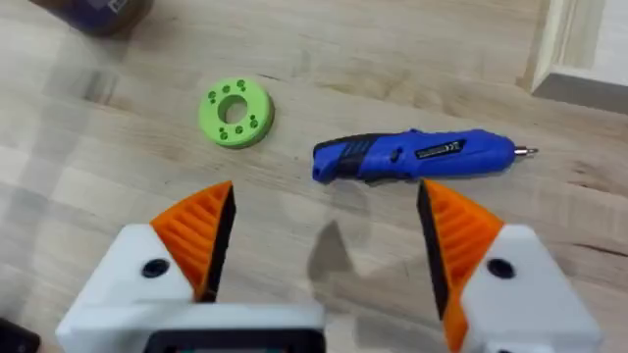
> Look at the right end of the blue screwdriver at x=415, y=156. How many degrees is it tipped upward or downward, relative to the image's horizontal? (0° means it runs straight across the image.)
Upward by 2 degrees
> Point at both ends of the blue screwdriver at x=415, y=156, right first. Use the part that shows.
x=537, y=152 and x=311, y=159
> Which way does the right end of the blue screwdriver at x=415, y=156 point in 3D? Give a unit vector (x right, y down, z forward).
x=0.97, y=-0.02, z=-0.22
